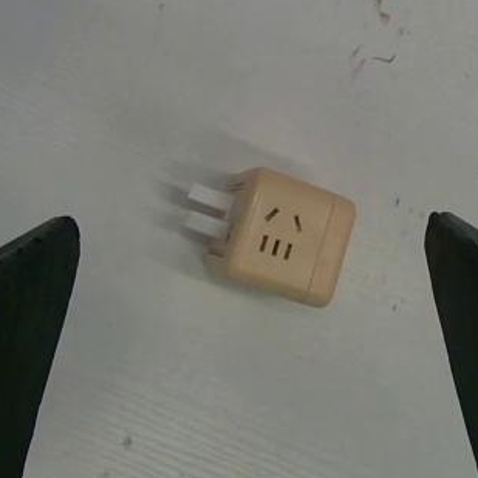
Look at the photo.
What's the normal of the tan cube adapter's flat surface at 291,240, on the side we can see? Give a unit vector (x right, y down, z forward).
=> x=0.21, y=0.02, z=-0.98
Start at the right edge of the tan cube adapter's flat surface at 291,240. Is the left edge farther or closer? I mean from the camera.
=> closer
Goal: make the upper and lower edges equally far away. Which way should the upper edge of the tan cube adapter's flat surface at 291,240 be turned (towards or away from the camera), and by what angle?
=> turn it 1 deg away from the camera
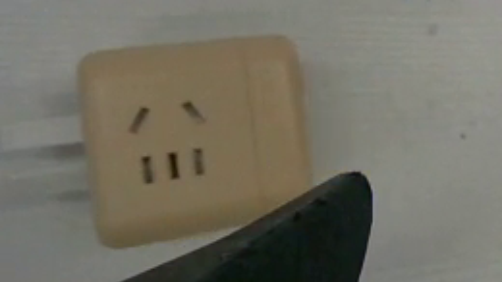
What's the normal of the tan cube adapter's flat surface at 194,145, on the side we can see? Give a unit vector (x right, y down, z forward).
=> x=0.00, y=0.00, z=-1.00
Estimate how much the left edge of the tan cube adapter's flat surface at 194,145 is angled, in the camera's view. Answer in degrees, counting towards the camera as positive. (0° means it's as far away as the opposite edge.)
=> -3
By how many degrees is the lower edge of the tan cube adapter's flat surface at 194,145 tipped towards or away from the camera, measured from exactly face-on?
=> 0 deg
